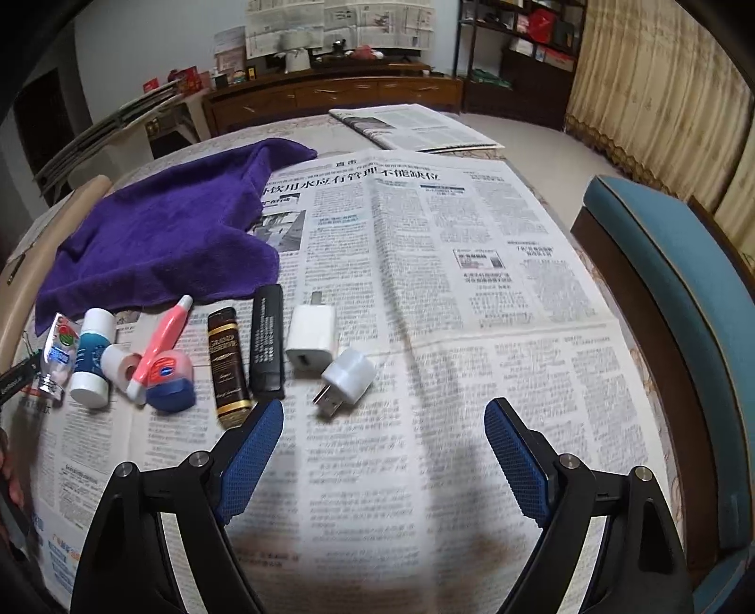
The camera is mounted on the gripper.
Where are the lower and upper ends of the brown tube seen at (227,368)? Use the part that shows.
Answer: (237,428) and (222,307)
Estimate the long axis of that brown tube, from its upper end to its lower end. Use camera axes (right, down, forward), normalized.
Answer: (0.37, 0.75, -0.56)
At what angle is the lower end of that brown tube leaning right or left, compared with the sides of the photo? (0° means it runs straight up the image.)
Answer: Right by 7°
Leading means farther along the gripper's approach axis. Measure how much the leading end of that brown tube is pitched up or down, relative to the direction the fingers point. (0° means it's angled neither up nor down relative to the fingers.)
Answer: Up by 42°
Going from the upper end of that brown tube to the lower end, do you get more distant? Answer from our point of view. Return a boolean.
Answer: False
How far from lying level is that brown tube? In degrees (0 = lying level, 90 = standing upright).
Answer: 0°
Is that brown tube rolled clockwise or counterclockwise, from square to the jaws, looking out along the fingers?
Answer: Counterclockwise
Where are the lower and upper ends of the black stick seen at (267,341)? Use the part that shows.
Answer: (267,399) and (269,284)
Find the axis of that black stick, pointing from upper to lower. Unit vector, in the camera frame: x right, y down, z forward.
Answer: (0.19, 0.79, -0.58)
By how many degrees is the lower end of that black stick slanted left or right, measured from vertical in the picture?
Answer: Left by 1°
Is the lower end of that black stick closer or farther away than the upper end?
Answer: Closer
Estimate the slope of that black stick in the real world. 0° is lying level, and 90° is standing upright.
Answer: 0°
